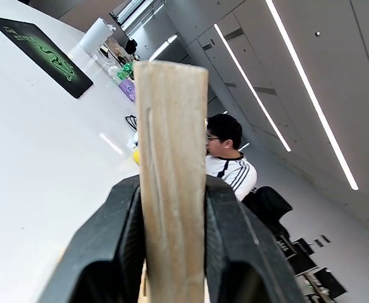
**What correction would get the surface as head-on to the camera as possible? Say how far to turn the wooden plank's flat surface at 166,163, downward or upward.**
turn it up by 8°

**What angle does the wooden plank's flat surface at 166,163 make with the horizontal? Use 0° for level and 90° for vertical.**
81°

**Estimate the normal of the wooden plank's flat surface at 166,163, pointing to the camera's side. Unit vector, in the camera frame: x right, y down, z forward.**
x=0.09, y=0.07, z=-0.99

